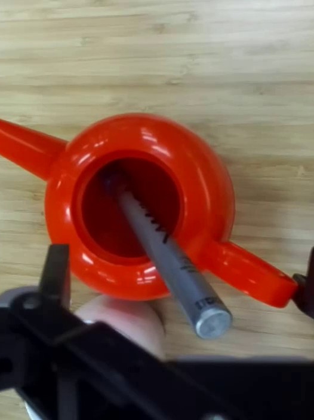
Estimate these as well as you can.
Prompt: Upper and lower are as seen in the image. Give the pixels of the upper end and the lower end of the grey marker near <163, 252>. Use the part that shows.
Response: <109, 175> and <222, 334>

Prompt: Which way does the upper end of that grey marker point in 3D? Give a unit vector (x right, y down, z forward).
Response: x=-0.36, y=-0.45, z=0.82

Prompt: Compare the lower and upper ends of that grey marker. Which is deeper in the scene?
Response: the upper end

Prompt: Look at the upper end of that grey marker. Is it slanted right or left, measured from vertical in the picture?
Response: left

